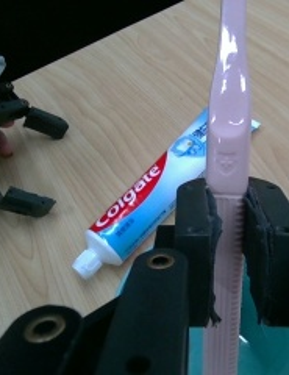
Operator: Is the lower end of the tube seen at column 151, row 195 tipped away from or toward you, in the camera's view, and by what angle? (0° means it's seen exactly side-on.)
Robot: 25° toward
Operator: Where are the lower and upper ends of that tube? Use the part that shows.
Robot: column 81, row 277 and column 218, row 118
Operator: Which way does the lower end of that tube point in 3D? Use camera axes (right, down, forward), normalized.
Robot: [-0.61, 0.69, -0.39]
